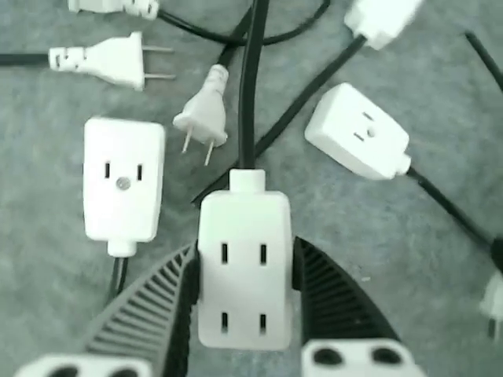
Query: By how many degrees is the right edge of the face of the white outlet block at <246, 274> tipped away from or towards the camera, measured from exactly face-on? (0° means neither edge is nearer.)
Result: Towards by 8 degrees.
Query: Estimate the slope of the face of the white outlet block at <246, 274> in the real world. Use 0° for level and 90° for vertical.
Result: 23 degrees.
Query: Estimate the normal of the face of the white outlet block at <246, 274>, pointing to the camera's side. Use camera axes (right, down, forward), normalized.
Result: (-0.11, 0.00, -0.99)
